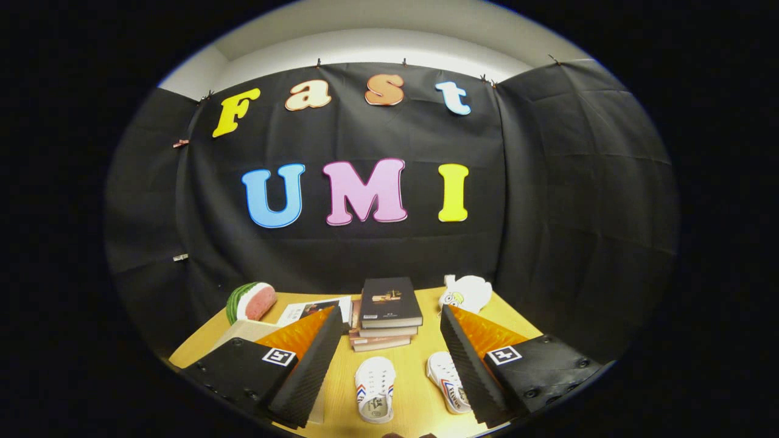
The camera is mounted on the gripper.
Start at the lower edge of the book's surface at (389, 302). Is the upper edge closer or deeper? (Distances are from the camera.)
Deeper.
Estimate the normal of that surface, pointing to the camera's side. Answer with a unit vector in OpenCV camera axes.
[-0.04, -0.99, -0.13]
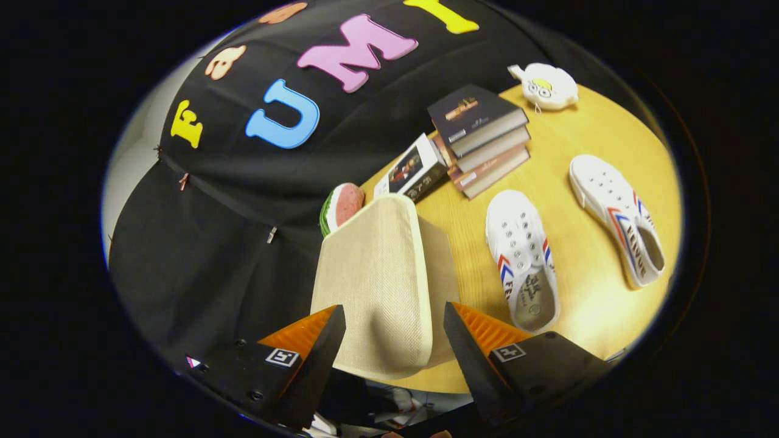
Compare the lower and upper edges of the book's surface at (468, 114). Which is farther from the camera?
The upper edge.
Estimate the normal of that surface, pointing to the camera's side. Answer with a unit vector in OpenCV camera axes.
[-0.70, -0.46, -0.54]
